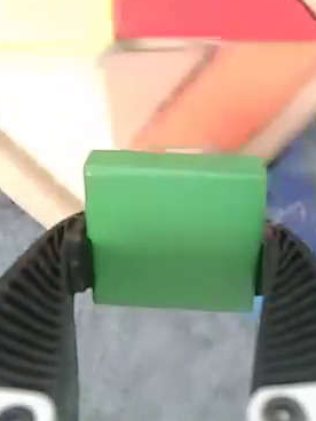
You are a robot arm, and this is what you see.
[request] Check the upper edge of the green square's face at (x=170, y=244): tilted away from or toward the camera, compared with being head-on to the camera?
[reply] toward the camera
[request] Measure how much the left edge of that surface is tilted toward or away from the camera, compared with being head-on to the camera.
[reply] 7 deg away from the camera
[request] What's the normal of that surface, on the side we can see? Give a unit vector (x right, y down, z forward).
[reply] (-0.12, 0.42, -0.90)
